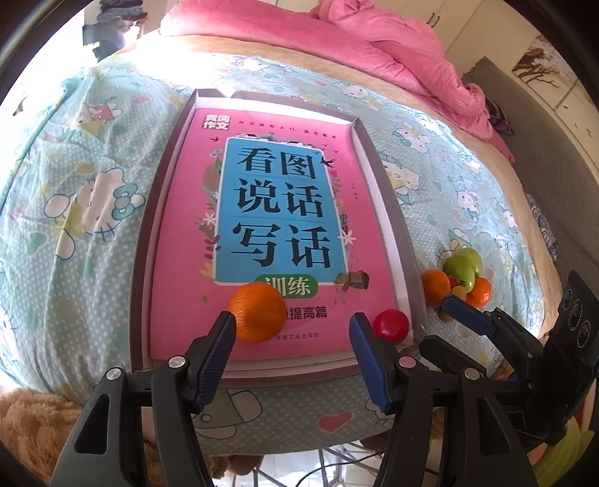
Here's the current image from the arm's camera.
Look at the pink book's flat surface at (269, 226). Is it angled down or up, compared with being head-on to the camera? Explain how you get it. Normal (right, down, forward): [0.31, -0.43, -0.85]
Result: up
